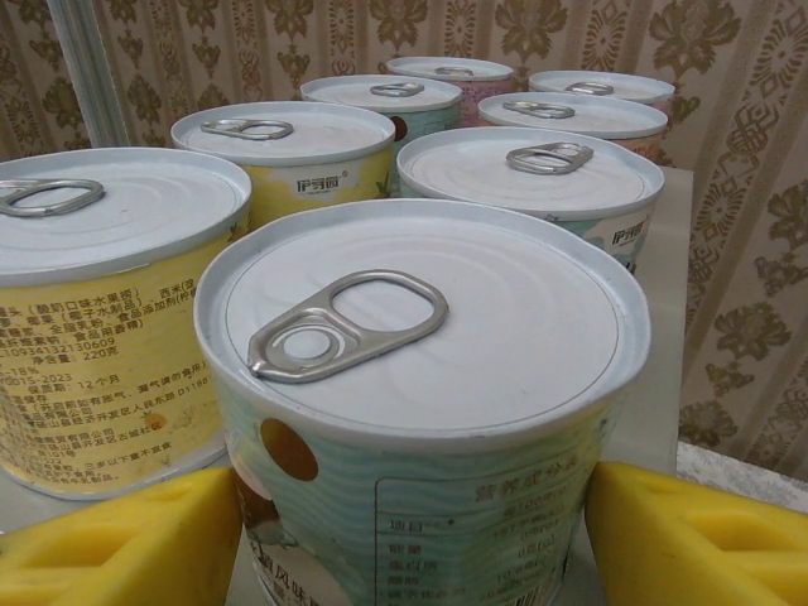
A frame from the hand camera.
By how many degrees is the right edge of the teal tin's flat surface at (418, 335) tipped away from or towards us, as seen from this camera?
away from us by 2 degrees
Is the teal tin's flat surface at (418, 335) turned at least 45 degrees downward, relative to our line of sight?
no
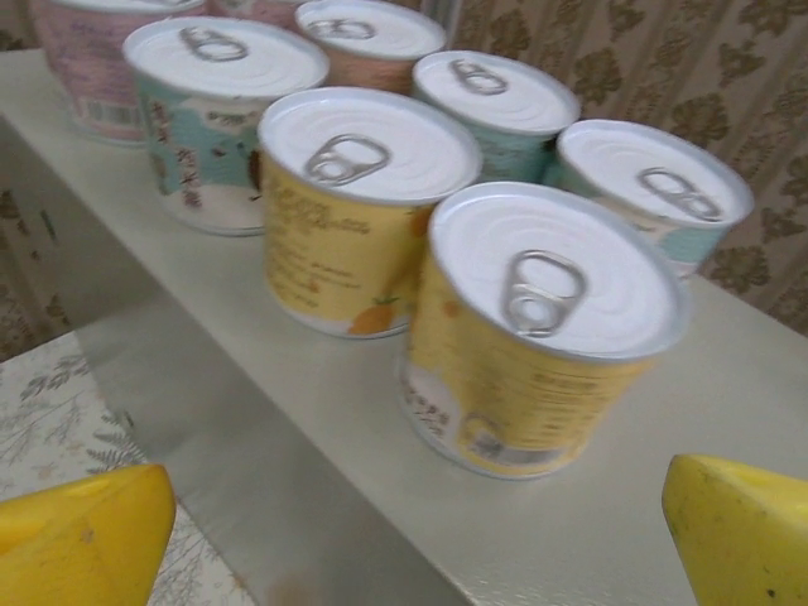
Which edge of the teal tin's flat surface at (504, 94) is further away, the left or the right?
the right edge
